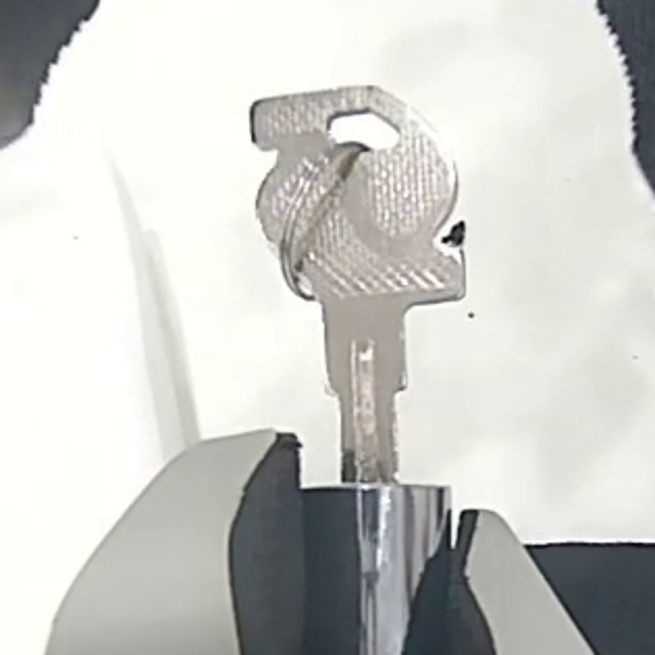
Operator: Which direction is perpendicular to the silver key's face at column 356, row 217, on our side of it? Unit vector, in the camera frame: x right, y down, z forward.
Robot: x=-0.08, y=-0.16, z=-0.98
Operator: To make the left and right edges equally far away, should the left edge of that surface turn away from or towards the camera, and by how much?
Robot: Turn it towards the camera by 3 degrees
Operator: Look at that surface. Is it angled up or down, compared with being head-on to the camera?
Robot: Up
